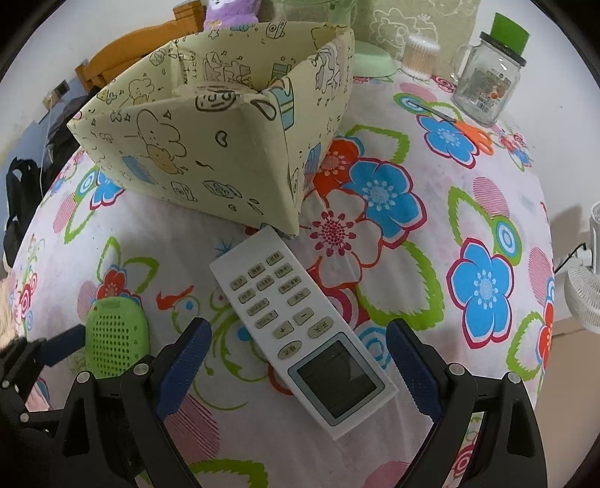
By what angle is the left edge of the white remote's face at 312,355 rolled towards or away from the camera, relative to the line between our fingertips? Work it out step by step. Normal (right, down, forward): (-0.02, -0.40, -0.92)
Line between the fingertips: (1.00, 0.00, 0.01)
Result: away by 2 deg
